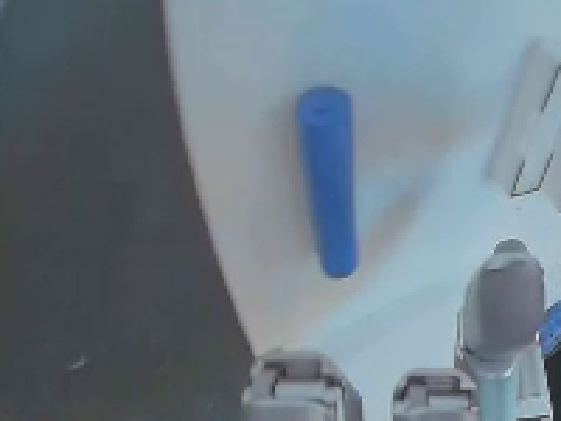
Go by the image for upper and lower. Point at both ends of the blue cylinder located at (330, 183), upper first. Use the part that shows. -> (321, 86) and (344, 277)
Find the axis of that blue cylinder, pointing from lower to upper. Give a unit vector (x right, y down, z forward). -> [-0.23, -0.71, -0.67]
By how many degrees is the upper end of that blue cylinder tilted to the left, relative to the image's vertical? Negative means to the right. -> 7
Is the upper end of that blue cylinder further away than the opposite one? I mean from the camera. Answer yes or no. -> No
